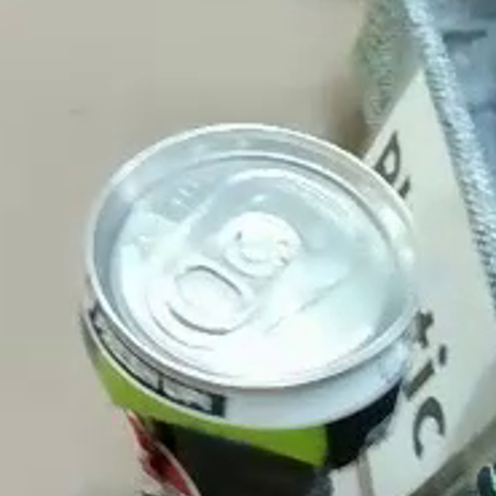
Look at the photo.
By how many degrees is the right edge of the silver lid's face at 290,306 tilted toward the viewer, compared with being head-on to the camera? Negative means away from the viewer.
-7
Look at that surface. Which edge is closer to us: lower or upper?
the lower edge
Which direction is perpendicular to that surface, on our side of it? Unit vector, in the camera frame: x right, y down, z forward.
x=0.07, y=-0.58, z=-0.81
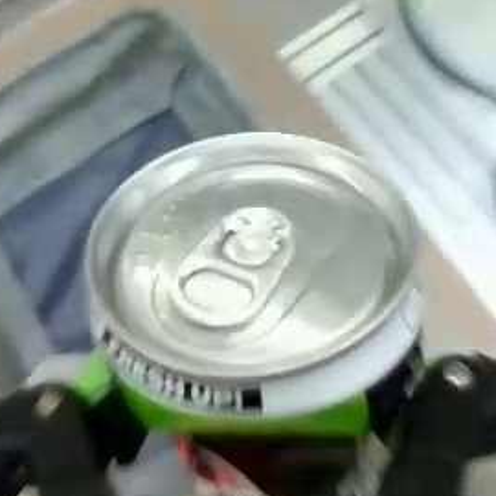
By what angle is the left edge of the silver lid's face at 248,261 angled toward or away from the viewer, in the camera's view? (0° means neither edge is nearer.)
away from the viewer by 4°
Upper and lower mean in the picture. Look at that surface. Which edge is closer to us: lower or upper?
the lower edge
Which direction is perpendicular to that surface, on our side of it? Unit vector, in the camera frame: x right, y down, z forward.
x=-0.07, y=-0.52, z=-0.85
